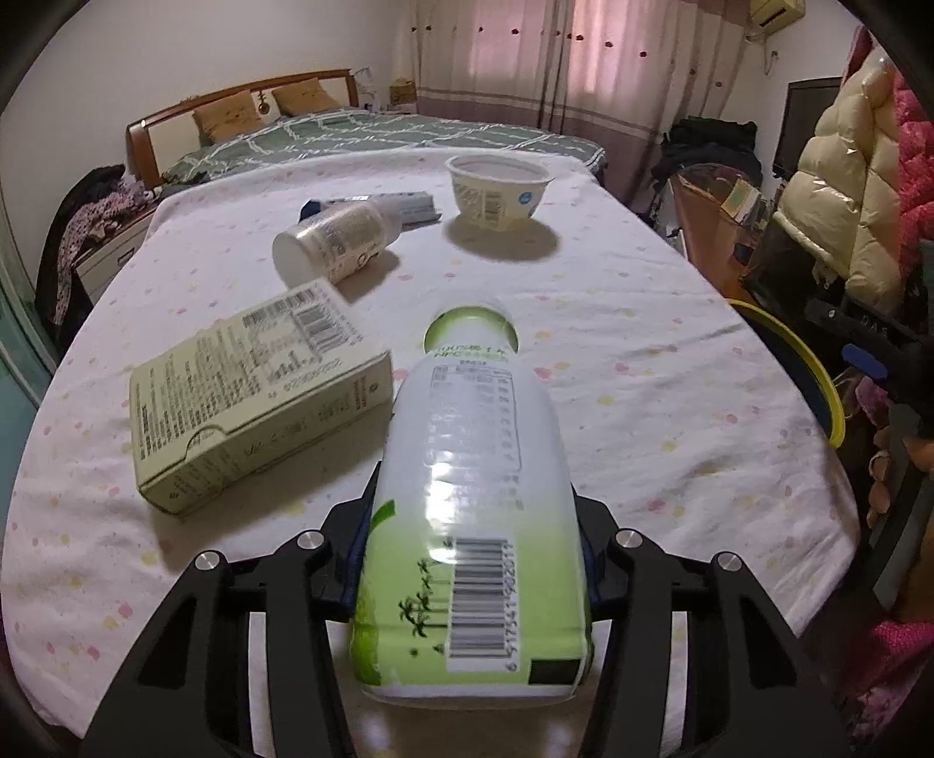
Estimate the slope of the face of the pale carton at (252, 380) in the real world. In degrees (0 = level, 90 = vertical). 1 degree
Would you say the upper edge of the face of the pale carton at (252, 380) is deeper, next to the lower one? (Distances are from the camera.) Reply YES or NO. YES
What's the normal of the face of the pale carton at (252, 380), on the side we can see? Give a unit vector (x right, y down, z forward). x=0.11, y=-0.66, z=-0.74
